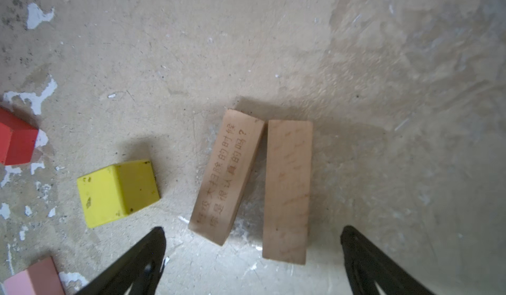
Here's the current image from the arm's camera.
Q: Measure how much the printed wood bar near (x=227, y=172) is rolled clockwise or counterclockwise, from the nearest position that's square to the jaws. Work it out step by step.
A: Ends: upper (x=245, y=114); lower (x=206, y=240)
Axis, lower to upper (right, down, forward): (0.32, -0.94, -0.12)
Fingers: (-0.01, -0.50, 0.86)
Result: clockwise by 20 deg
